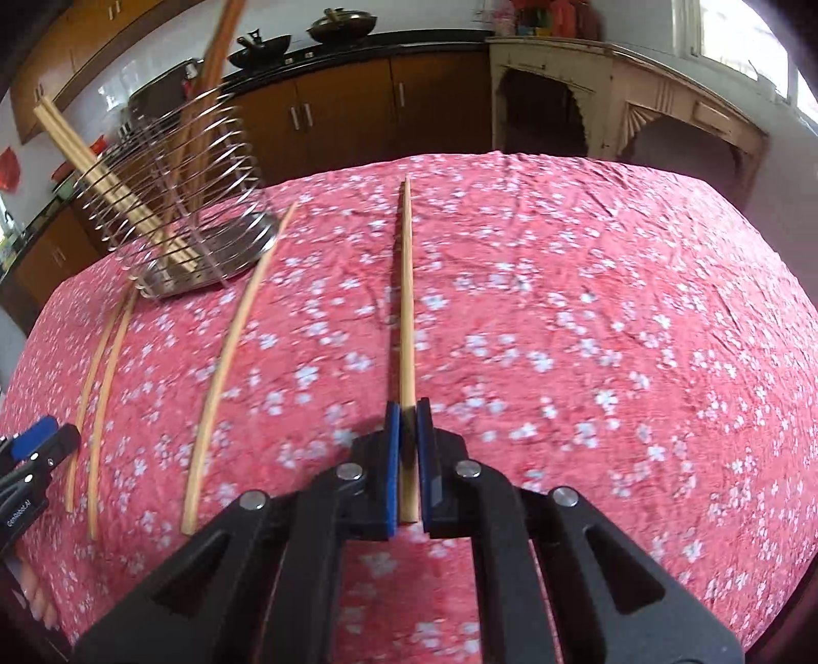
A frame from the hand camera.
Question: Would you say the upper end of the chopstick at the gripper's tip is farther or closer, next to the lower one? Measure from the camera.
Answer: farther

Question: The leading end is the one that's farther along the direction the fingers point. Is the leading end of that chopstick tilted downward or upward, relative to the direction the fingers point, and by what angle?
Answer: 37° upward

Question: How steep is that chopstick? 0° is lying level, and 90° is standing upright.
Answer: 0°

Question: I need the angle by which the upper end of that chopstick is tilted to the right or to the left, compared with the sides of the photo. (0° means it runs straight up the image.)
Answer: 0°

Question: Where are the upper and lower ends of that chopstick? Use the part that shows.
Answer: (406,175) and (408,522)

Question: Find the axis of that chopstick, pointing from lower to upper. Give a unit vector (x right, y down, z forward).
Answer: x=-0.01, y=-0.79, z=0.62

